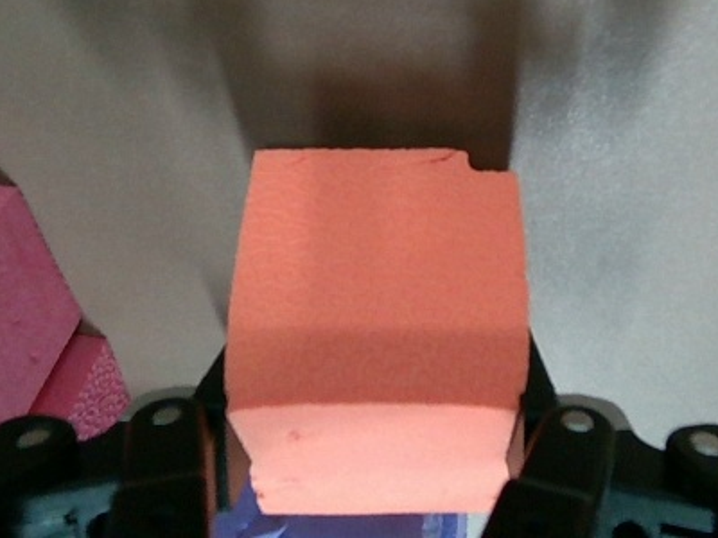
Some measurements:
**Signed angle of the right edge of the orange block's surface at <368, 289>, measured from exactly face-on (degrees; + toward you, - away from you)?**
3

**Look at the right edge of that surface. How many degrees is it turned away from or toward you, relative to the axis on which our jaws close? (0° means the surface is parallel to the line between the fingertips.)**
away by 3 deg

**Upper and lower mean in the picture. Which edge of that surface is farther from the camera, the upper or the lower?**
upper

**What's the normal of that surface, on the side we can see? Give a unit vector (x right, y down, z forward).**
(-0.05, -0.44, -0.89)

